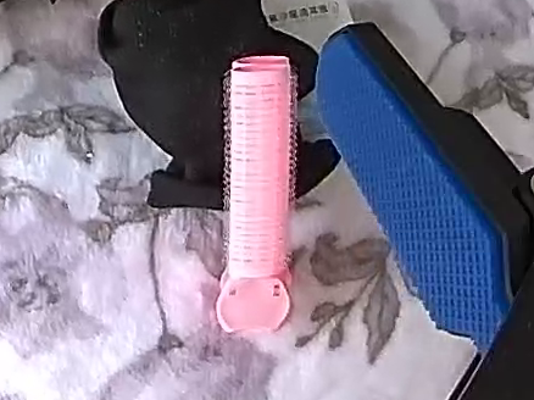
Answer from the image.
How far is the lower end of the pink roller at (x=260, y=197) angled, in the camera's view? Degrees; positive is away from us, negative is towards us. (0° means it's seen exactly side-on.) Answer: 24
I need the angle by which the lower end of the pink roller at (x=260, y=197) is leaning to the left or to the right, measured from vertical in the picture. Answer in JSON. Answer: {"direction": "left", "degrees": 2}
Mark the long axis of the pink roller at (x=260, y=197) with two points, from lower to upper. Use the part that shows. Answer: (x=252, y=337) and (x=261, y=56)
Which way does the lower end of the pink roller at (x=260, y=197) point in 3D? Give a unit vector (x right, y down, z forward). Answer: (0.01, 0.92, 0.40)
